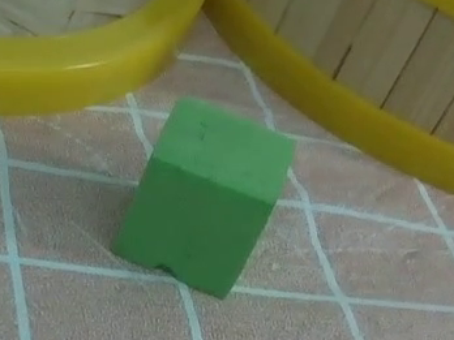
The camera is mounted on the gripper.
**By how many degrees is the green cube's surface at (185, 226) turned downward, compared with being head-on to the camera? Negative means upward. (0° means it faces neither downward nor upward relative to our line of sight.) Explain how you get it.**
Normal (right, down, forward): [-0.16, 0.49, -0.86]
Result: 32

